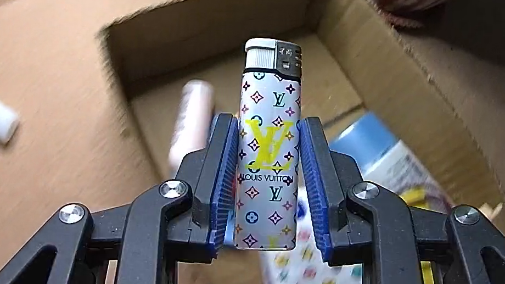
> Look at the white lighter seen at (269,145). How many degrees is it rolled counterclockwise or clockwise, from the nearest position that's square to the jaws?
3 degrees clockwise.
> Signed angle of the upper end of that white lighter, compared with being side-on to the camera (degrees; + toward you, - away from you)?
-6
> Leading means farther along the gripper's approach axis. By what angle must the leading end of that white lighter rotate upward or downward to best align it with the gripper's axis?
Turn it 51 degrees downward.
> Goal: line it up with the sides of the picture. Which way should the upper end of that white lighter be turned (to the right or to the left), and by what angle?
Turn it 2 degrees to the left.
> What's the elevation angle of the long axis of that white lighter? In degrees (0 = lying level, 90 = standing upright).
13 degrees.
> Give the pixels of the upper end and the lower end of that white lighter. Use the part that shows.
(273,38) and (265,250)
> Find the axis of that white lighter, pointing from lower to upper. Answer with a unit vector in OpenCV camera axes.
[0.05, -0.99, 0.10]
